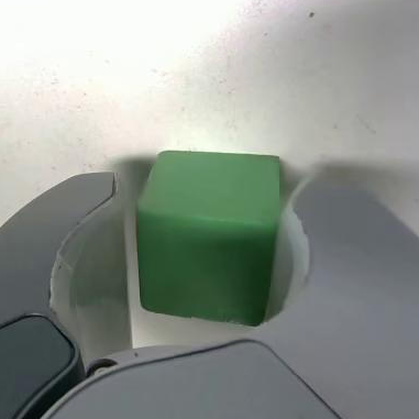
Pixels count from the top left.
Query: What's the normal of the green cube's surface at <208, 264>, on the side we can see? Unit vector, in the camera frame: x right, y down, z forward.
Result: [-0.12, 0.40, -0.91]
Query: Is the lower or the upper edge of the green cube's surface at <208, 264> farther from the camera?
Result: The lower edge
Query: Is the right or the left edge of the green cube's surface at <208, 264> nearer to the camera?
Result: The right edge
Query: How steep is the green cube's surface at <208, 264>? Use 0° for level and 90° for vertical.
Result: 10 degrees
